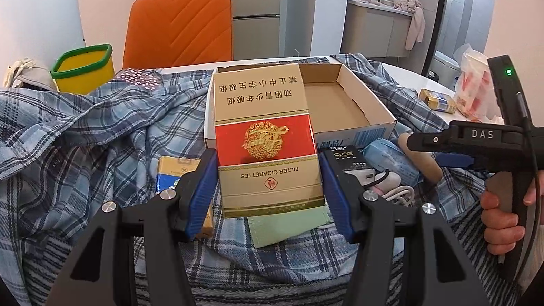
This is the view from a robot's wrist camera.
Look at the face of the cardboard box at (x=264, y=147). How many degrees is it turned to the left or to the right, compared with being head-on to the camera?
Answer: left by 3°
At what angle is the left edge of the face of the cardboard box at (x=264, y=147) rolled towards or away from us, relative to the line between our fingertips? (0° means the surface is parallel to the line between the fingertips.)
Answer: away by 3°
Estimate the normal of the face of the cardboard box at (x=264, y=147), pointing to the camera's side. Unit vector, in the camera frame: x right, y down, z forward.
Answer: x=-0.02, y=-0.10, z=-0.99
